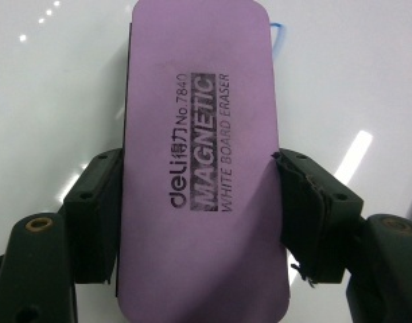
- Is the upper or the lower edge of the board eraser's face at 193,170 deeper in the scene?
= the upper edge
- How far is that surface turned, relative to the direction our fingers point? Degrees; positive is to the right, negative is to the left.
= 3
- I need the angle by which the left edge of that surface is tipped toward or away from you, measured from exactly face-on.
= toward me by 7 degrees
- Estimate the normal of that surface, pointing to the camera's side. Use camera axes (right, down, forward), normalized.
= (0.16, -0.21, -0.96)
